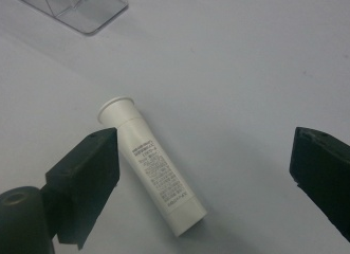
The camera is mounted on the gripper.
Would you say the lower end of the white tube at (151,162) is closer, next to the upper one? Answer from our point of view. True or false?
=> True.
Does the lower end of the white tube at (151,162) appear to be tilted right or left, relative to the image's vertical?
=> Right.
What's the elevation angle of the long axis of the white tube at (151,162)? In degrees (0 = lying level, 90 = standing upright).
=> 5°.
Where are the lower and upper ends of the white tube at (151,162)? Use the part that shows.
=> (191,226) and (112,99)
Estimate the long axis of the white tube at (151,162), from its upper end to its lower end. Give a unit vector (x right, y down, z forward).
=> x=0.54, y=0.79, z=-0.30
